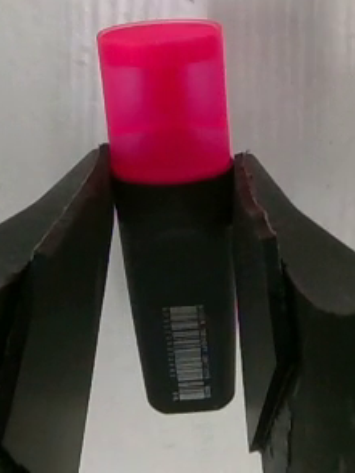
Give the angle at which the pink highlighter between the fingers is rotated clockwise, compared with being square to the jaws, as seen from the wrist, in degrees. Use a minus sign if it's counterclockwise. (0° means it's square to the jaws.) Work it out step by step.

Ends: upper 155,21; lower 191,411
Axis, lower to upper (right, down, forward): x=-0.08, y=-0.84, z=-0.54
Fingers: x=0.03, y=-0.89, z=0.45
Result: -5

